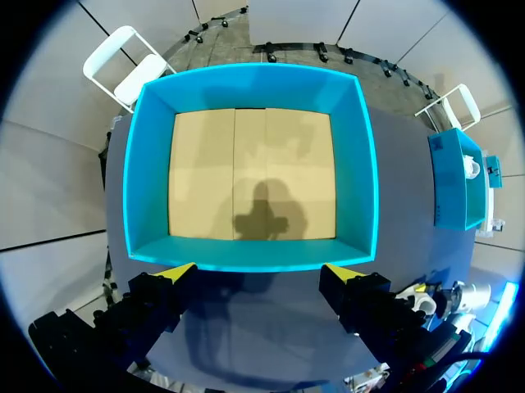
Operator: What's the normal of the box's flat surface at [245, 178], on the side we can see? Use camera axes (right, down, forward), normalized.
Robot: (0.02, -0.02, -1.00)
